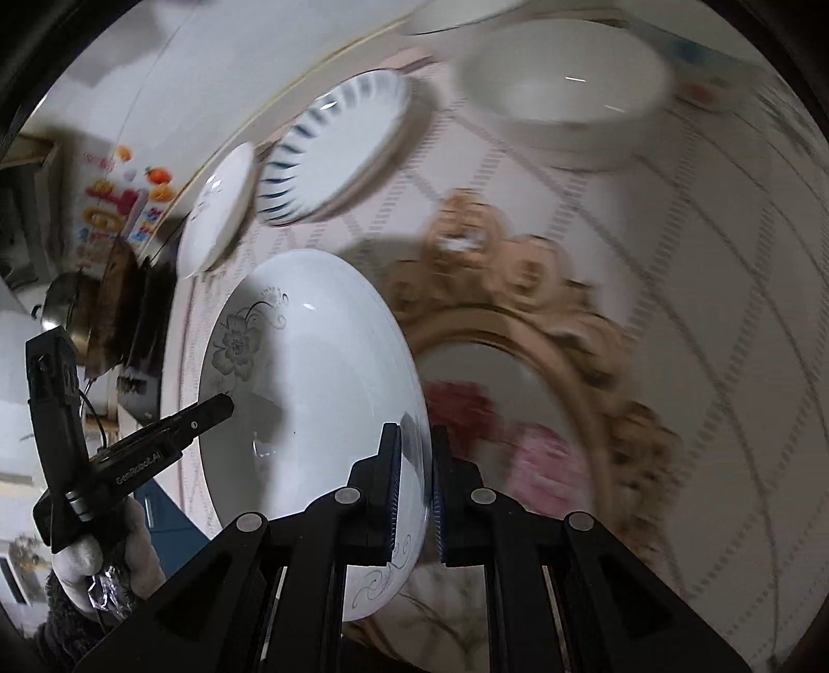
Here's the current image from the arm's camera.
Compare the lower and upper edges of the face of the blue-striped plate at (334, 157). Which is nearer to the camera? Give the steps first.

Normal (right, down, forward): (-0.49, -0.18, -0.85)
Result: The lower edge

